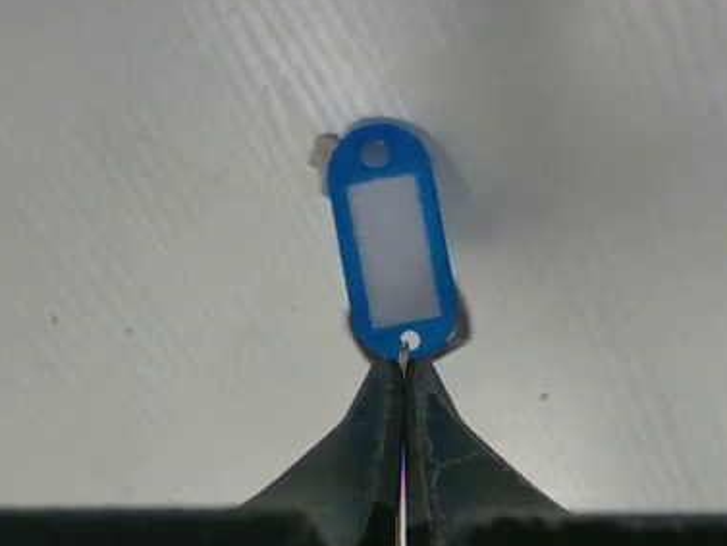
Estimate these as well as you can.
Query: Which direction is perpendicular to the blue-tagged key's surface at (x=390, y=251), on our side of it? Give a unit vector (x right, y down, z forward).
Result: (-0.14, 0.12, -0.98)
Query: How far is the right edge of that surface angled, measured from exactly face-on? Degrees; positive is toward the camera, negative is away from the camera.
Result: 6
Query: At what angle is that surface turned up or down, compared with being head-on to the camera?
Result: Down by 5°
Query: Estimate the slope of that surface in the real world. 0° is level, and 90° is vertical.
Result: 25°
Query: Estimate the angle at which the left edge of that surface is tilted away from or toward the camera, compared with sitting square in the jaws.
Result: Away by 5°
